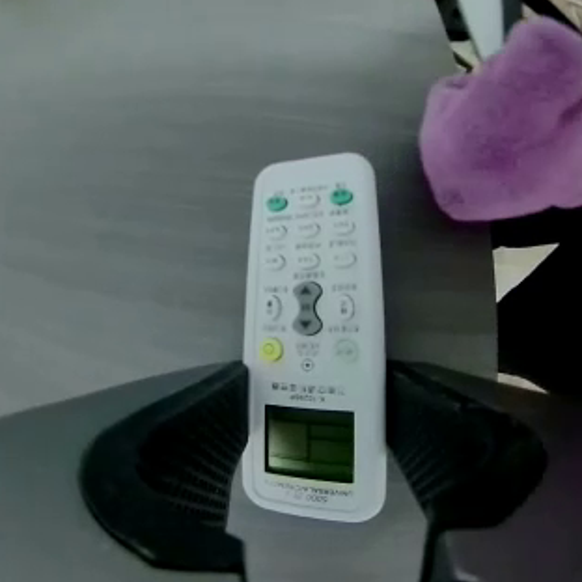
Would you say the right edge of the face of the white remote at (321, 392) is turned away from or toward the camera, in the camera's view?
Toward.
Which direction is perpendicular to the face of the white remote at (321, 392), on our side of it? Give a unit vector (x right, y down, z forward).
(-0.32, -0.10, -0.94)
